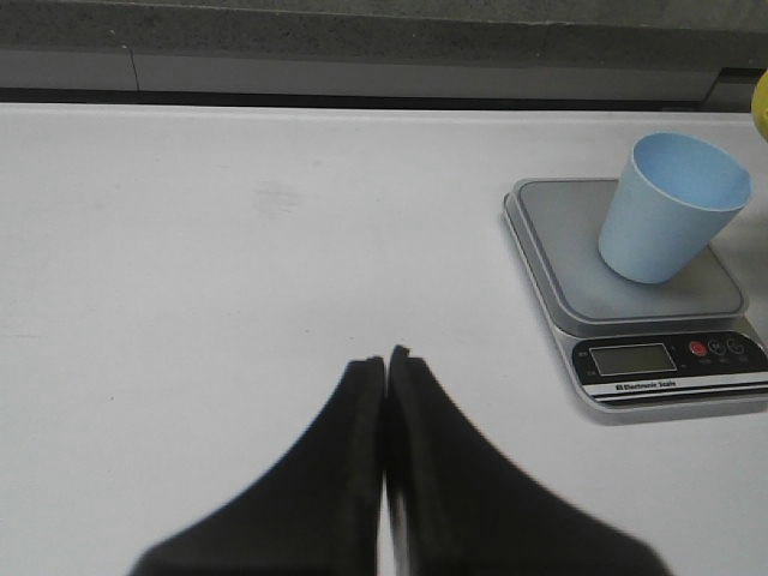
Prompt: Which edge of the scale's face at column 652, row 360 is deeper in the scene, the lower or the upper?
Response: Upper.

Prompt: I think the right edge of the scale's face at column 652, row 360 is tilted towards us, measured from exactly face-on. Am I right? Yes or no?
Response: No.

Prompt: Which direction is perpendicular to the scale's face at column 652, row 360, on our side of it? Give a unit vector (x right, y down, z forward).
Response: (0.13, -0.55, -0.82)

